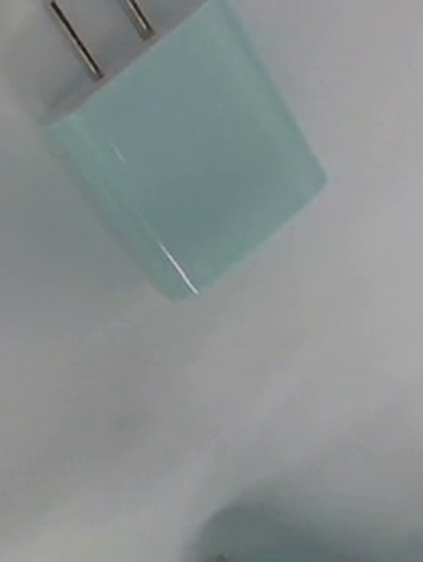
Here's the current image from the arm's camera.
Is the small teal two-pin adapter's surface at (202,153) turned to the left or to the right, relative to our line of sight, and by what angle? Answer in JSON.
{"direction": "right", "degrees": 18}
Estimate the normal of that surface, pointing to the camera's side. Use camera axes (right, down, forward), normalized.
x=0.32, y=0.10, z=-0.94
